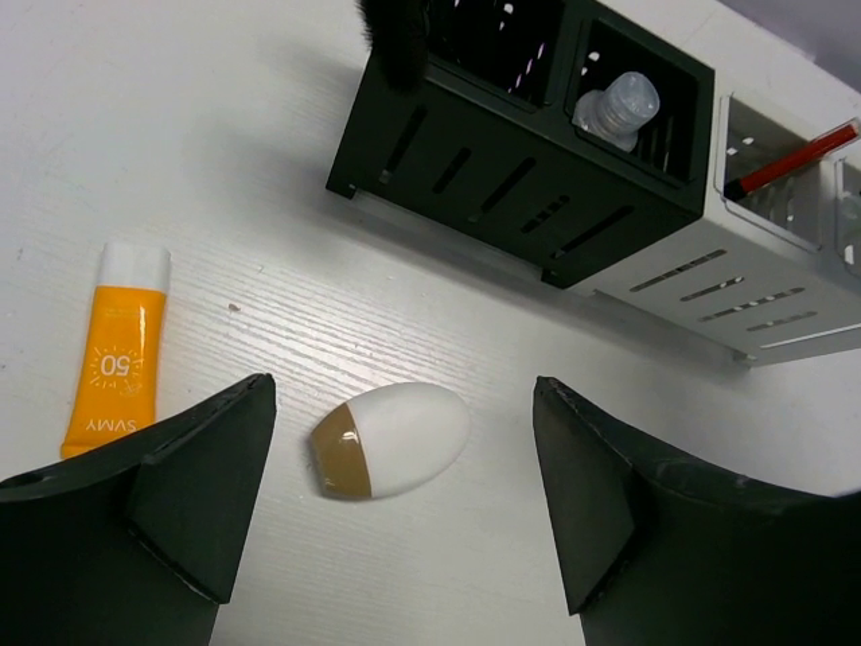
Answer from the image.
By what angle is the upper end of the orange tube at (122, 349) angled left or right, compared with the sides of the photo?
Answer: Right by 8°
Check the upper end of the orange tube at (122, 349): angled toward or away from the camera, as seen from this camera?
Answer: Away
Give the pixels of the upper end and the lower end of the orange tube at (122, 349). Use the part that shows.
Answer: (138, 242) and (106, 459)
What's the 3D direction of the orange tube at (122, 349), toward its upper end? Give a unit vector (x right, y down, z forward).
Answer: x=0.01, y=-0.97, z=0.24
